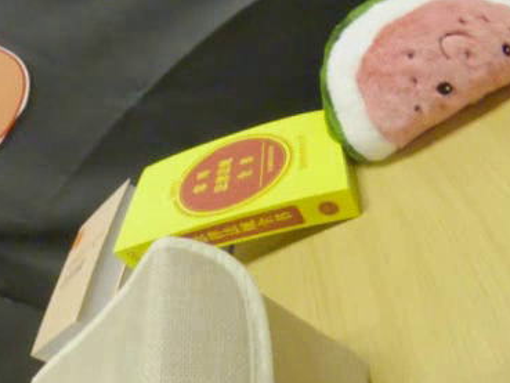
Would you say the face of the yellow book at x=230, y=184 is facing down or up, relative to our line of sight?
Up
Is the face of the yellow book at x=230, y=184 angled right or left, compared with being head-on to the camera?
Left
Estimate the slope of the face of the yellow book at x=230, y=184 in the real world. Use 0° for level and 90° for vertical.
21 deg
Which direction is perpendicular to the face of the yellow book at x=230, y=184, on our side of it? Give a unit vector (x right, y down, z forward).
(-0.42, -0.67, -0.62)
